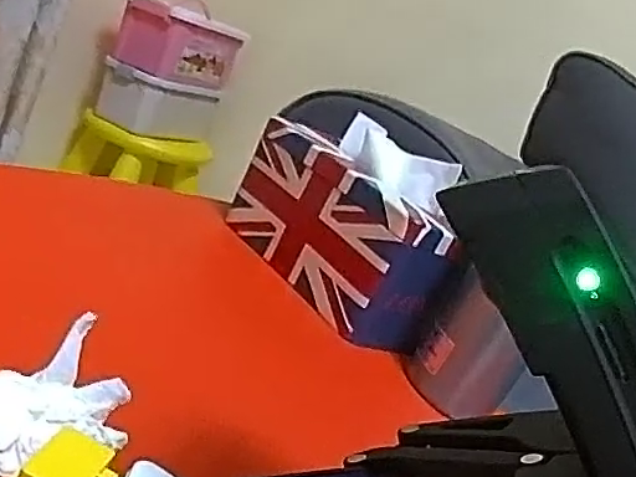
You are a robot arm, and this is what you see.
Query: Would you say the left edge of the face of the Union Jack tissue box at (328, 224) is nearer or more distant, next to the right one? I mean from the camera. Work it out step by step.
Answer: Normal (right, down, forward): x=-0.70, y=-0.15, z=-0.70
Result: more distant
